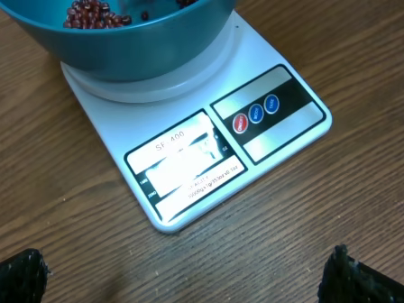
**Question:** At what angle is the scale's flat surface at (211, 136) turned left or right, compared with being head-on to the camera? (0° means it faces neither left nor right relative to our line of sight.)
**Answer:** right by 4 degrees

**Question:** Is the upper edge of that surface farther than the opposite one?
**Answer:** yes

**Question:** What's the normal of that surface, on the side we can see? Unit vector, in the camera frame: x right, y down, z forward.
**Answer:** (0.04, -0.34, -0.94)

